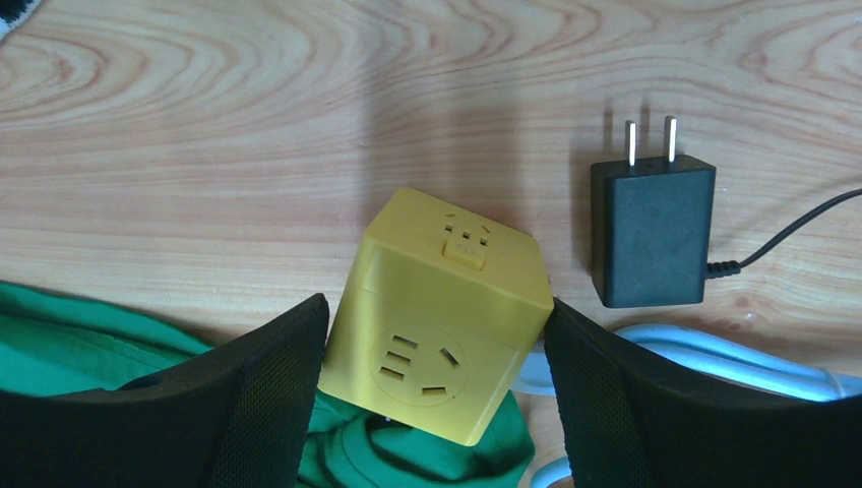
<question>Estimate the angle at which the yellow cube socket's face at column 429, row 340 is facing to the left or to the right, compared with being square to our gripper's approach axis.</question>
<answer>4° left</answer>
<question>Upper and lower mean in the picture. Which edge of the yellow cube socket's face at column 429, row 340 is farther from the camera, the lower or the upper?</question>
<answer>lower</answer>
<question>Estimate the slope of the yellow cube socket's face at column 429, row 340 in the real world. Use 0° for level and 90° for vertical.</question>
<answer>3°</answer>
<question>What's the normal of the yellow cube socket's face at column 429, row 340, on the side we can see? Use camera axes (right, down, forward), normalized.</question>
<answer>x=-0.10, y=0.32, z=-0.94</answer>
